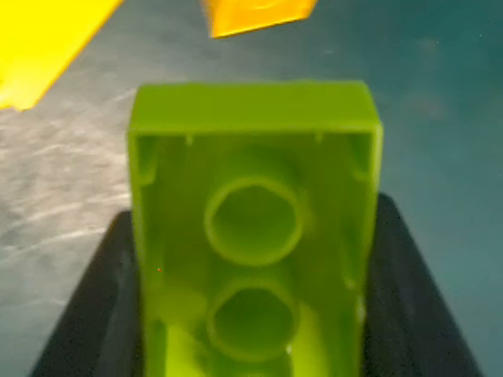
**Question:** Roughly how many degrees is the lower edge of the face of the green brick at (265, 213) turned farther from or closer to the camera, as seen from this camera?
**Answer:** Farther by 39 degrees.

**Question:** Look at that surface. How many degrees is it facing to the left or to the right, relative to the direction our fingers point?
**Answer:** Left by 1 degree.

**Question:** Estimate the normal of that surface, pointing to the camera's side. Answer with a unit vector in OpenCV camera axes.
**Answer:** x=-0.01, y=0.60, z=-0.80

